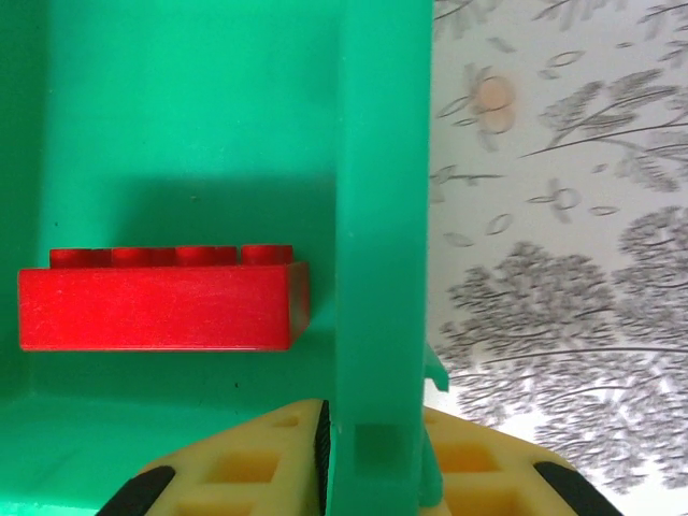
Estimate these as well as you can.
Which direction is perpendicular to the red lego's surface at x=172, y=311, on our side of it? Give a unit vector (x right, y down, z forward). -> x=-0.03, y=0.02, z=-1.00
